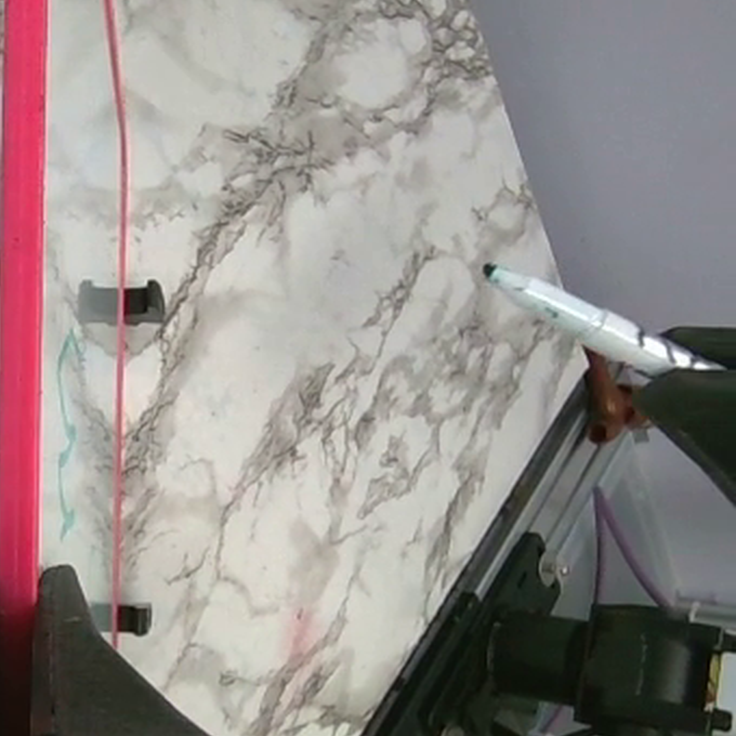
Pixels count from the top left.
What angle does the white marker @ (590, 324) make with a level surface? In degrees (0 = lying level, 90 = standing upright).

33 deg.

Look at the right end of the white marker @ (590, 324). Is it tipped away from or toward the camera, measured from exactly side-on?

Away.

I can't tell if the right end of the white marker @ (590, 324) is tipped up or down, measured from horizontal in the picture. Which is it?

Down.

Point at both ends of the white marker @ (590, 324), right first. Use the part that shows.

(709, 384) and (482, 270)

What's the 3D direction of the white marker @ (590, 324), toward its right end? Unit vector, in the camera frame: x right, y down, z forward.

x=0.85, y=0.47, z=0.23

